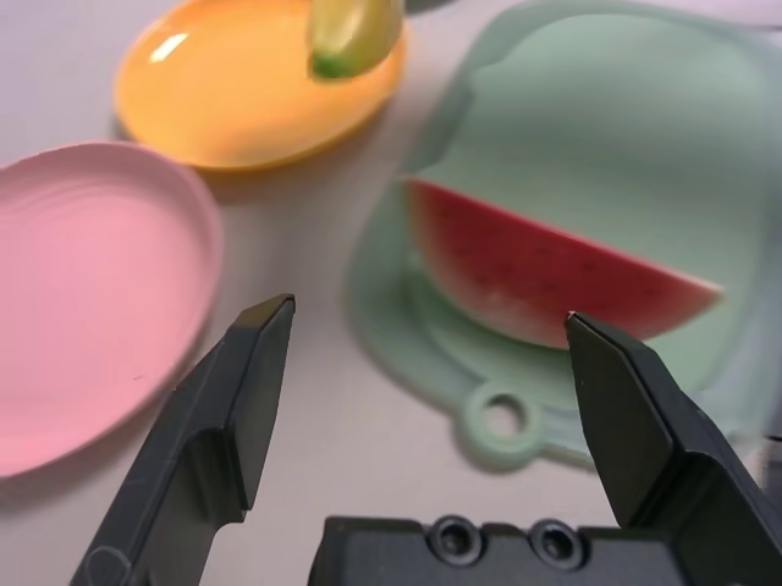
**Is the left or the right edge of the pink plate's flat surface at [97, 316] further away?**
Left.

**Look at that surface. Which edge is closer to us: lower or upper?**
Lower.

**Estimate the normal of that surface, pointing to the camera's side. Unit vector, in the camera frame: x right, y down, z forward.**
x=-0.12, y=-0.47, z=-0.87

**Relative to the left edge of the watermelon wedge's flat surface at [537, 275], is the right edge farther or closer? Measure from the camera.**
Closer.

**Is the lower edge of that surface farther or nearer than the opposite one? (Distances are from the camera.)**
Farther.

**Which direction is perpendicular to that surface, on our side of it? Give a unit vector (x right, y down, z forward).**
x=-0.43, y=0.57, z=-0.70

